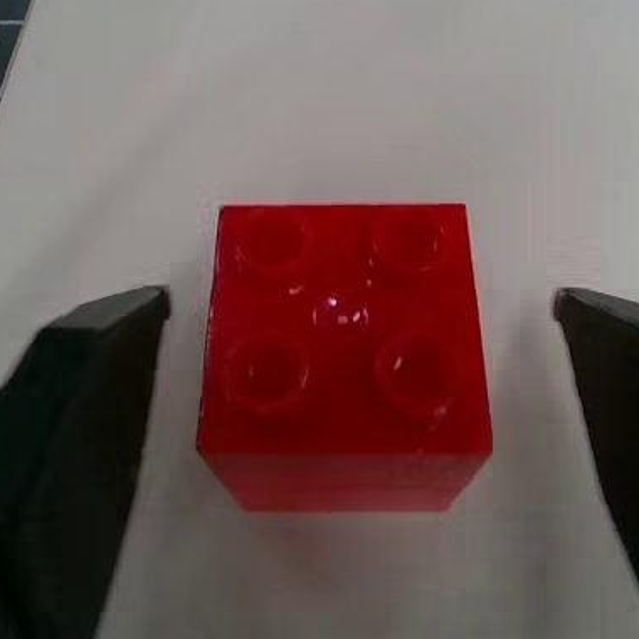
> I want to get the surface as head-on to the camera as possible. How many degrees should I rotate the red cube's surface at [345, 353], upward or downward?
Turn it down by 20°
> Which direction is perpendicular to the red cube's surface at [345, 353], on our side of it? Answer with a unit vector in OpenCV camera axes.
(-0.03, -0.38, -0.92)
